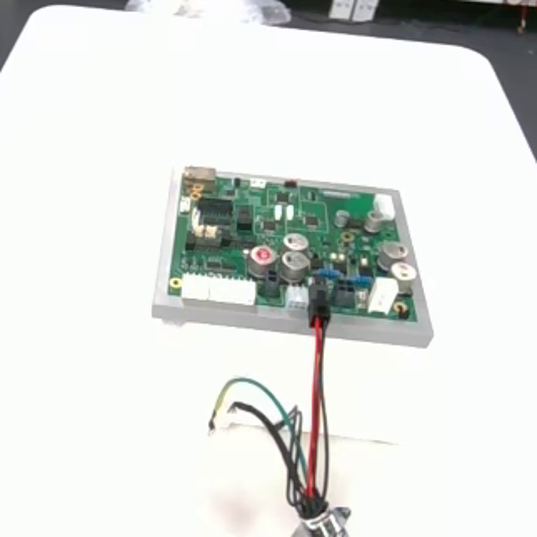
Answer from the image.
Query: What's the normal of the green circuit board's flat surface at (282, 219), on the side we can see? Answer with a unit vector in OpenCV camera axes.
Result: [0.16, -0.72, -0.67]
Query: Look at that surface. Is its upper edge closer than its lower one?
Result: No.
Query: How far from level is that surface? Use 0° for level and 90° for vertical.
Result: 1°.
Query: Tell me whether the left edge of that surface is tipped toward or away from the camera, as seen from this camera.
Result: Toward.
